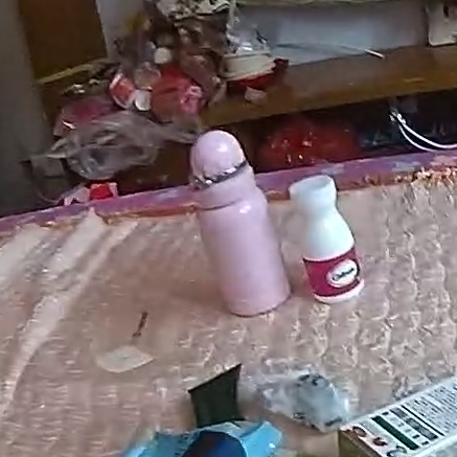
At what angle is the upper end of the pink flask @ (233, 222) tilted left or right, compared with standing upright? 0 degrees
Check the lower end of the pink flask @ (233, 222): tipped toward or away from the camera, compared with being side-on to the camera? away from the camera
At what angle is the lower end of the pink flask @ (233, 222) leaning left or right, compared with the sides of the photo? 17 degrees right
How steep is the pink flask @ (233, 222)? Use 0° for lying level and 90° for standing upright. 87 degrees
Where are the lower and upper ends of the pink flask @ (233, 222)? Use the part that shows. (262, 312) and (208, 132)
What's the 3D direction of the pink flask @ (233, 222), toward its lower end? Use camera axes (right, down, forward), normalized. [0.29, 0.91, 0.31]
